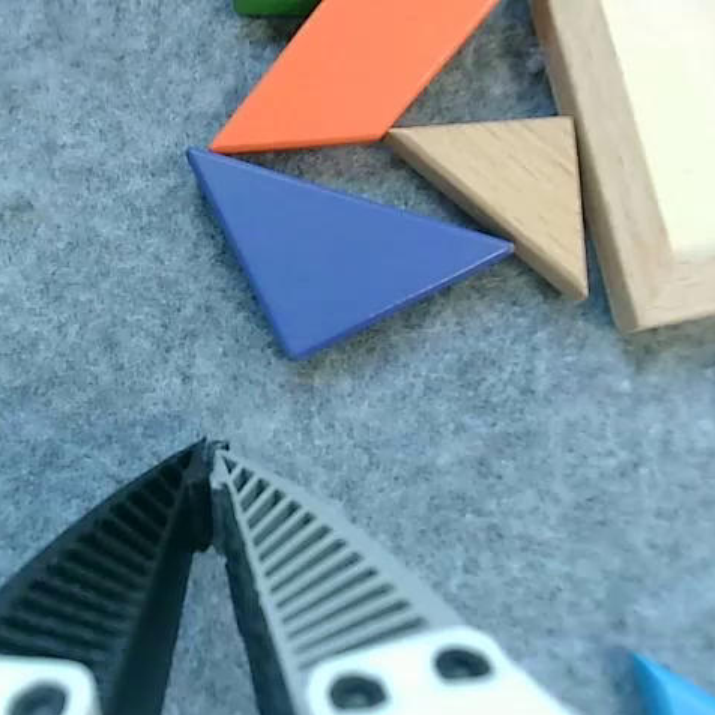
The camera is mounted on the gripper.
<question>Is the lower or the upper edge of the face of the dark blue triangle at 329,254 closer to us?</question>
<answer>the lower edge</answer>
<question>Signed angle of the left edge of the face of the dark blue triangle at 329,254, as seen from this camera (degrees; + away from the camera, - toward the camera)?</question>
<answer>-1</answer>
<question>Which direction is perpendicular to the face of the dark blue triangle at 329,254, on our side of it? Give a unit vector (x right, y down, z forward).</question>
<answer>x=0.06, y=-0.09, z=-0.99</answer>
